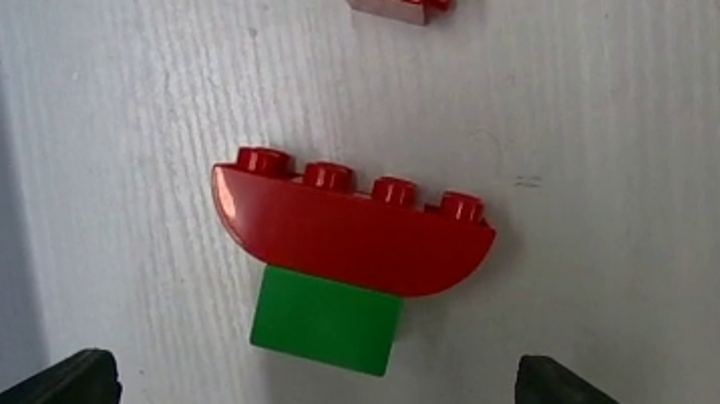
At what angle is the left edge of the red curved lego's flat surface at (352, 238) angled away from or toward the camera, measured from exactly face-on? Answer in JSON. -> {"direction": "away", "degrees": 4}
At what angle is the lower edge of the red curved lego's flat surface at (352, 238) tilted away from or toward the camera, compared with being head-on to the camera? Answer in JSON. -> {"direction": "away", "degrees": 7}
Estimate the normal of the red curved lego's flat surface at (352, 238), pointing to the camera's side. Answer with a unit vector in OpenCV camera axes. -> (-0.07, 0.07, -1.00)
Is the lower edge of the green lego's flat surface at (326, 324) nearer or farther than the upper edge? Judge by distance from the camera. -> Farther
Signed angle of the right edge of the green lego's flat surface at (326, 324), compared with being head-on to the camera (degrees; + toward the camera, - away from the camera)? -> 7
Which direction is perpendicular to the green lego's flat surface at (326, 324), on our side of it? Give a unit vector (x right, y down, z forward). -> (-0.09, 0.10, -0.99)
